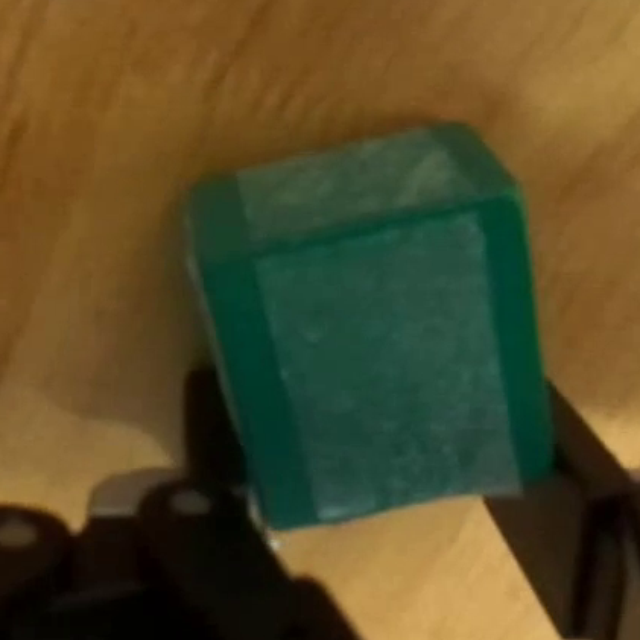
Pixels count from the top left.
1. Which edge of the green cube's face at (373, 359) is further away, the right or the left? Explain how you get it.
Normal (right, down, forward): (0.15, 0.37, -0.92)
Result: Right.
